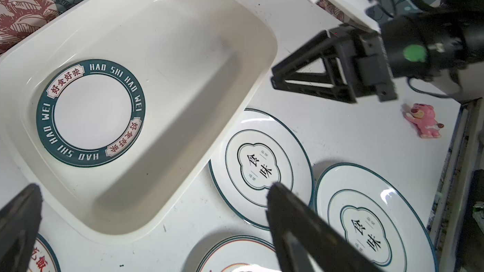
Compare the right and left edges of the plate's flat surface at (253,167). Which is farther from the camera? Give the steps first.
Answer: Normal (right, down, forward): x=0.40, y=-0.31, z=-0.86
Result: The right edge.
